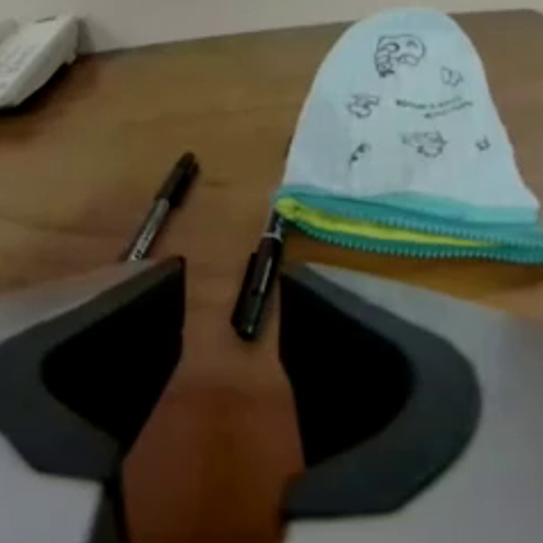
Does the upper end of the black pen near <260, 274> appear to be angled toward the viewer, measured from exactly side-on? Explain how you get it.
Ends: upper <280, 214>; lower <238, 337>
Axis, lower to upper (right, down, forward): (0.27, -0.85, 0.45)
Result: No

